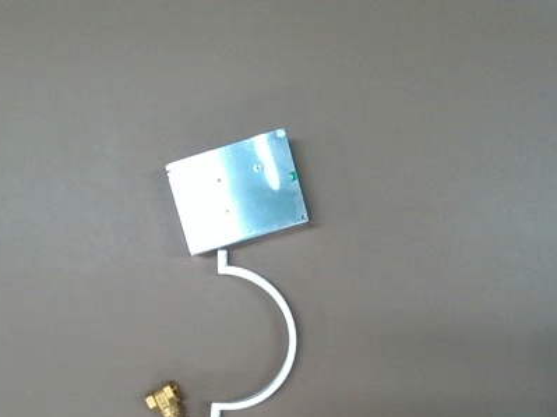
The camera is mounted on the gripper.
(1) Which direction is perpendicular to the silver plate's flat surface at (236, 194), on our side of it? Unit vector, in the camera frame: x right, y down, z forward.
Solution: (0.02, -0.07, -1.00)
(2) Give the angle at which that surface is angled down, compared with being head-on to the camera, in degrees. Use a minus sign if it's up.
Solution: -5
